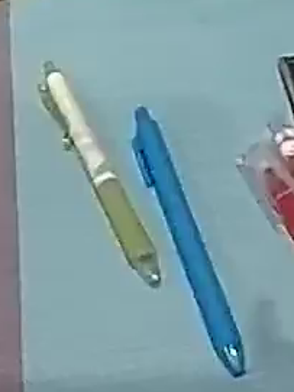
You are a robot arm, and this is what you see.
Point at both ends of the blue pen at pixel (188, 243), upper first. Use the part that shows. (134, 109) and (241, 375)
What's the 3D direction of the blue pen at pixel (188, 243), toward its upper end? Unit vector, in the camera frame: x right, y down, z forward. x=-0.28, y=-0.76, z=0.58
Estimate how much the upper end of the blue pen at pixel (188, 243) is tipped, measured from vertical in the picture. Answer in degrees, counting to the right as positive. -22
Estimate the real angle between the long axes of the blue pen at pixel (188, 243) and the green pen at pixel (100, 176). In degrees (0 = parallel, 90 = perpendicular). 8°
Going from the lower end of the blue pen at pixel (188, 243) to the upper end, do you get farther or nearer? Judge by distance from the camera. farther
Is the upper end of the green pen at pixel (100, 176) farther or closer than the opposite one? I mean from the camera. farther
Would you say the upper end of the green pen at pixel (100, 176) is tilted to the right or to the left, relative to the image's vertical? to the left
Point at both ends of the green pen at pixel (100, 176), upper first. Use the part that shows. (43, 65) and (159, 285)
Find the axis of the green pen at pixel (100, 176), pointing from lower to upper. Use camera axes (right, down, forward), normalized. x=-0.41, y=-0.74, z=0.54
